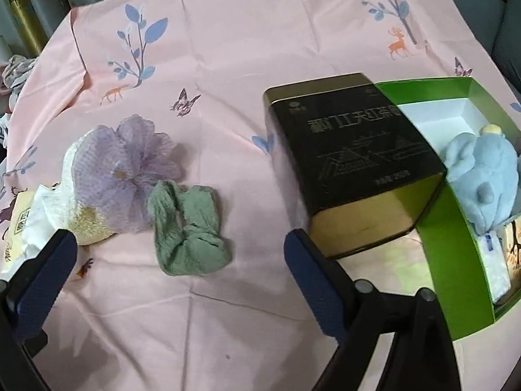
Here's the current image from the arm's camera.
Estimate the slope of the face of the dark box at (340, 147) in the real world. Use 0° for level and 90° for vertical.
1 degree
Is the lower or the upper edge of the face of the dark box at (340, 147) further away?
the upper edge
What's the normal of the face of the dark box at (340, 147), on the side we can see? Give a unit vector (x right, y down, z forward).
(-0.08, -0.59, -0.80)
